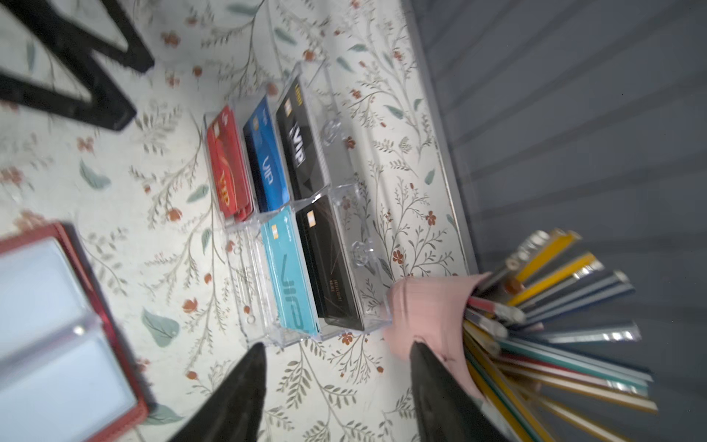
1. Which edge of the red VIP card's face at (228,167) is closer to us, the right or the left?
Right.
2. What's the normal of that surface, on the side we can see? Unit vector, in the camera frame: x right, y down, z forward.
(-0.59, 0.09, -0.80)
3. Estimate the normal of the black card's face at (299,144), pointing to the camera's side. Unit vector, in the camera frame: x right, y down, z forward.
(-0.77, 0.15, -0.63)
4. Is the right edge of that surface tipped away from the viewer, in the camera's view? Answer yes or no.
No.
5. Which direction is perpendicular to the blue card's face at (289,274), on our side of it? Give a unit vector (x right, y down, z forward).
(-0.70, 0.13, -0.70)
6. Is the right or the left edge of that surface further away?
Left.
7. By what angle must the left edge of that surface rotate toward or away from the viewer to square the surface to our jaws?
Turn it 48° toward the viewer.
